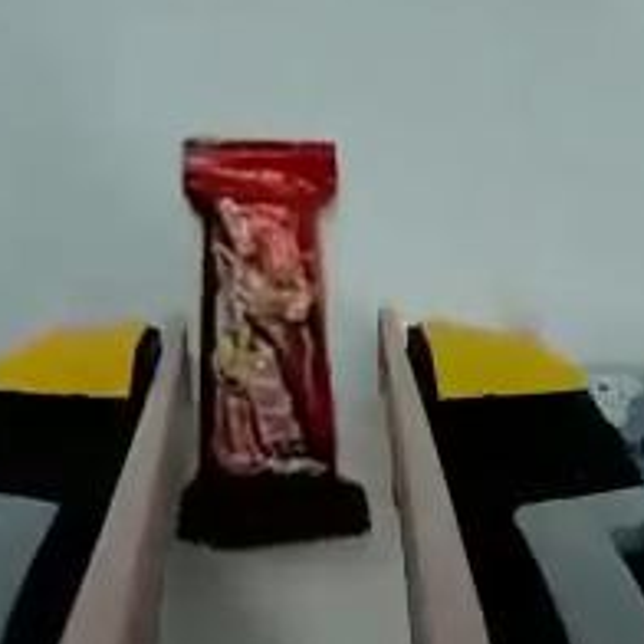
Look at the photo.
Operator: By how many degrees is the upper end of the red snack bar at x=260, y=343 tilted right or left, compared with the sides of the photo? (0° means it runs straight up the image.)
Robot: 3 degrees left
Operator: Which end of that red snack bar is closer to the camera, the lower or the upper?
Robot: the lower end
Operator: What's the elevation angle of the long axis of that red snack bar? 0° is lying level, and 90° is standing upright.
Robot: 2 degrees
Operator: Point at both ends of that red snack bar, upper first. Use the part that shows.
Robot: x=251, y=139 and x=273, y=544
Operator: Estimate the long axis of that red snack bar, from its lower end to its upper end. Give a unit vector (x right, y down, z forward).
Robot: x=-0.09, y=-0.96, z=0.28
